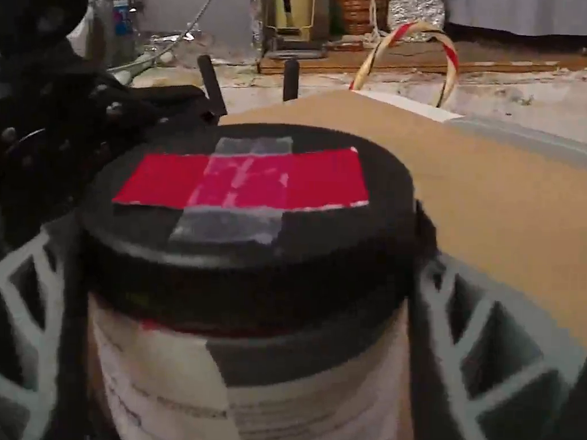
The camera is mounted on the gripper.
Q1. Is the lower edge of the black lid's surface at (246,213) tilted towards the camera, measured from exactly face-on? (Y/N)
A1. Y

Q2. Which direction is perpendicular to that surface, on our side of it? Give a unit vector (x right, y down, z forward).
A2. (-0.01, -0.84, -0.54)

